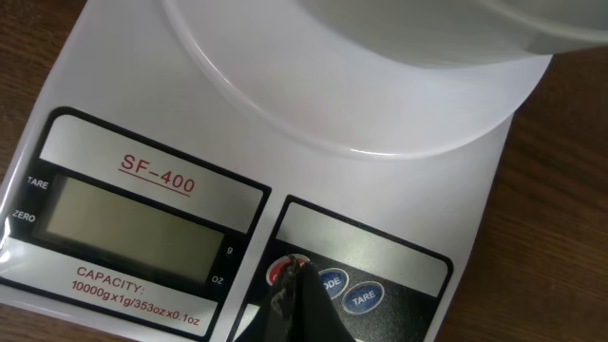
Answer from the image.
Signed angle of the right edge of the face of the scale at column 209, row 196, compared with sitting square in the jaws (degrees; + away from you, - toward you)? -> 9
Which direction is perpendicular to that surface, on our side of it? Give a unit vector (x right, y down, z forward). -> [0.16, 0.05, -0.99]
